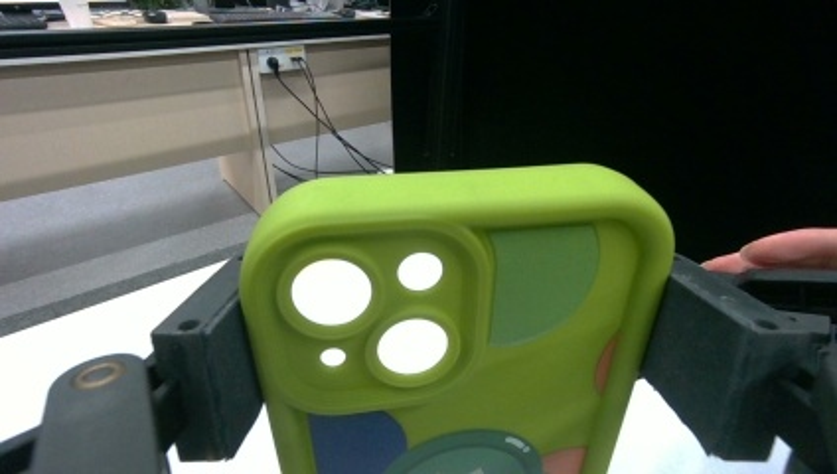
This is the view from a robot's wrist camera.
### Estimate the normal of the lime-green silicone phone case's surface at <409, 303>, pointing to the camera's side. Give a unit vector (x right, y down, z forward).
[0.13, 0.39, -0.91]

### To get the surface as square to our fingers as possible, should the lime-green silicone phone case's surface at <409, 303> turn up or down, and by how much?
turn it 6 degrees up

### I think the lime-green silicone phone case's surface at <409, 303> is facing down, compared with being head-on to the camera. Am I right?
yes

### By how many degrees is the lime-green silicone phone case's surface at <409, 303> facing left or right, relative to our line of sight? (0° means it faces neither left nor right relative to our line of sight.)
7 degrees right

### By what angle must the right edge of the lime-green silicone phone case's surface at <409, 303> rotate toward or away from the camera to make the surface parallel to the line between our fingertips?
turn it 7 degrees toward the camera

